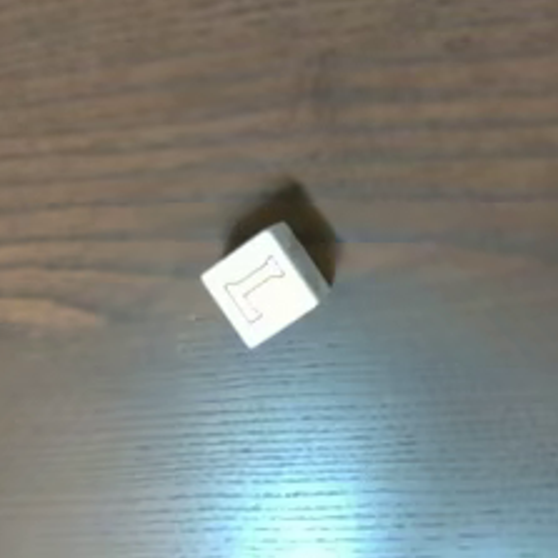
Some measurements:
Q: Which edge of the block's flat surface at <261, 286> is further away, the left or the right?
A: Left
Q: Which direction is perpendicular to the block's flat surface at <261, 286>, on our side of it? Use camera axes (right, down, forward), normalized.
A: [-0.20, 0.15, -0.97]
